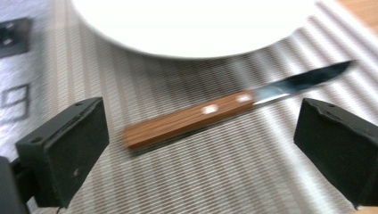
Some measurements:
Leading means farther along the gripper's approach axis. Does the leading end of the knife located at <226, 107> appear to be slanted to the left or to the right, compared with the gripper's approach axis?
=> Right
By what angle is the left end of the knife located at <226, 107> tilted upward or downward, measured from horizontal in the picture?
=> Down by 18°
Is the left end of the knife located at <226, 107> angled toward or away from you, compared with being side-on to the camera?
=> Toward
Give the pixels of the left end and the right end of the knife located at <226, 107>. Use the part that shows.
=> <123, 141> and <353, 64>
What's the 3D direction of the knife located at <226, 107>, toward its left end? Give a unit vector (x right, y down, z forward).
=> (-0.92, 0.29, -0.25)
